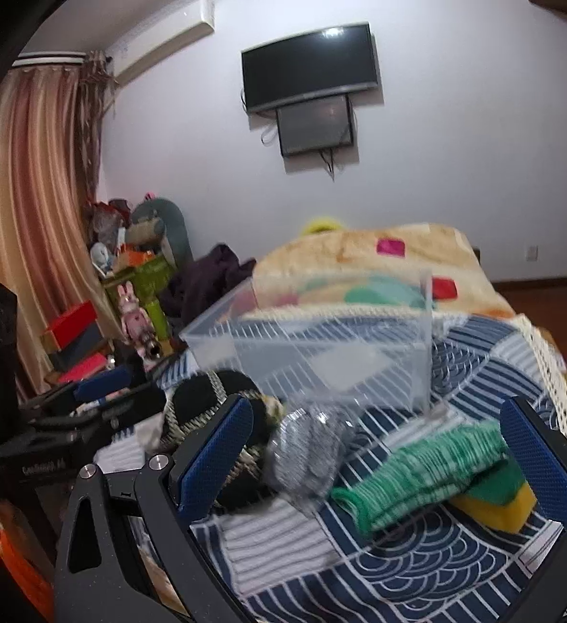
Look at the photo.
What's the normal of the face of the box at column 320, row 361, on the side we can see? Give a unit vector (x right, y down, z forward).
(-0.42, 0.52, -0.74)
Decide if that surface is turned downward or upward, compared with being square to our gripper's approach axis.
Down.
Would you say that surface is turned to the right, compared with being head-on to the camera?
No.
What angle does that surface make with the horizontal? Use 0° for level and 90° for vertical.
87 degrees.
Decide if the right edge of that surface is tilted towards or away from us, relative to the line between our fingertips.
Towards.
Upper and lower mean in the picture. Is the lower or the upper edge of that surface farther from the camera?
Lower.
